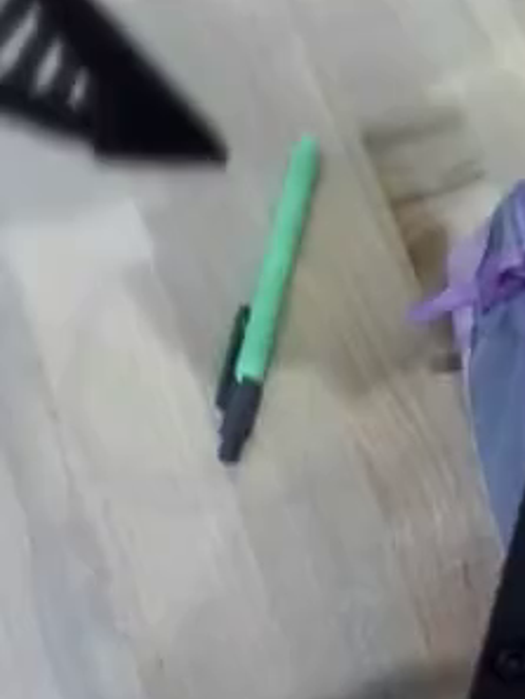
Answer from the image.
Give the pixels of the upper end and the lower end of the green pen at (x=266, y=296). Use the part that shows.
(x=311, y=136) and (x=220, y=461)

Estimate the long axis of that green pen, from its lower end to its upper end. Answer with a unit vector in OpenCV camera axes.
[0.22, -0.94, 0.27]

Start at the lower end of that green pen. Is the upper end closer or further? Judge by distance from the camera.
Further.

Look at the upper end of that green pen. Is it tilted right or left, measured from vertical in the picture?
Right.

